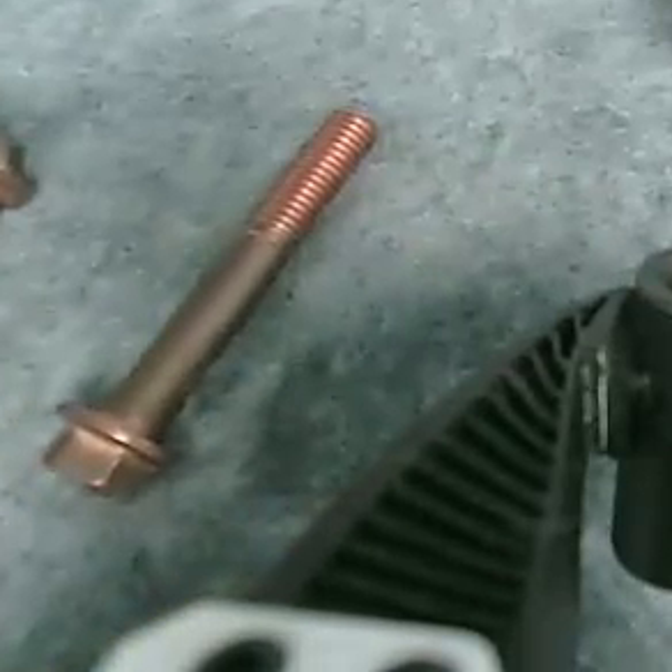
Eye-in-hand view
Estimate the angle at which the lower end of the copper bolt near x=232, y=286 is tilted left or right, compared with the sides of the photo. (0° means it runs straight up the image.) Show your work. Ends: lower x=84, y=486; upper x=362, y=114
Result: 37° left.
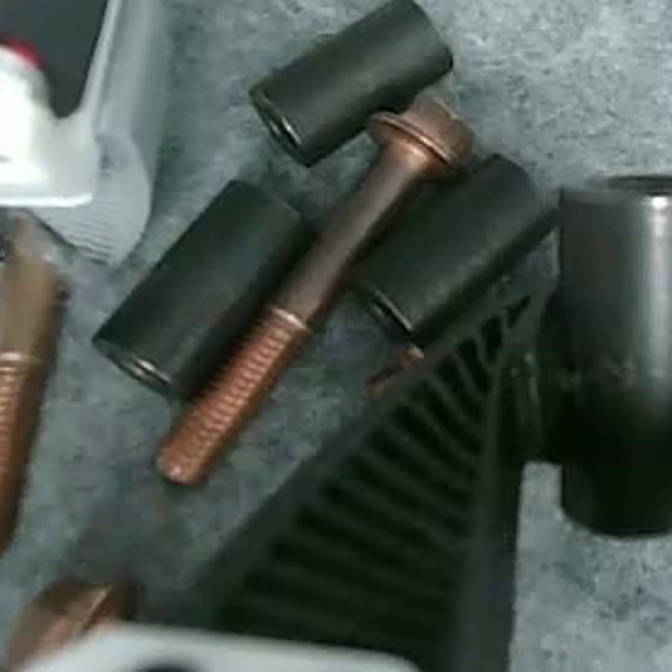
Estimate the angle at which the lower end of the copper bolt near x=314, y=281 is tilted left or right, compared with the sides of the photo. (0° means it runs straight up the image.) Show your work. Ends: lower x=175, y=483; upper x=437, y=102
Result: 35° left.
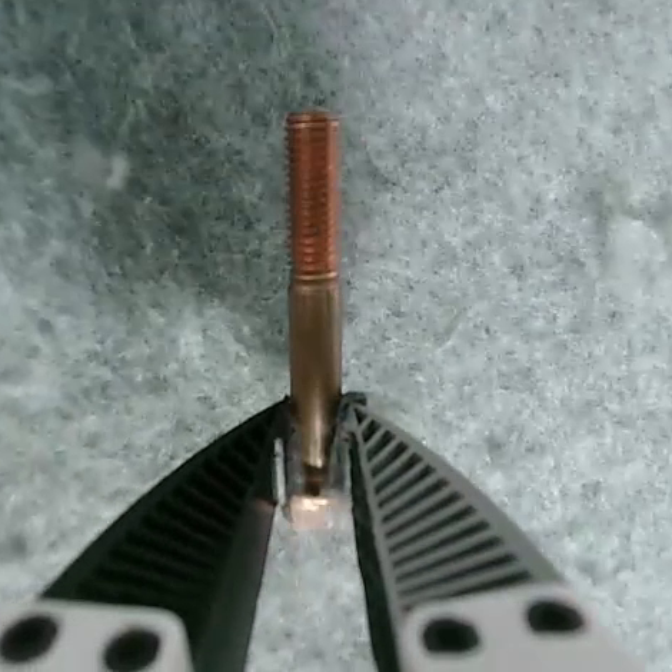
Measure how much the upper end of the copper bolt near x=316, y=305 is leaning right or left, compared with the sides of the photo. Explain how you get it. Ends: upper x=314, y=112; lower x=318, y=493
Result: 1° left.
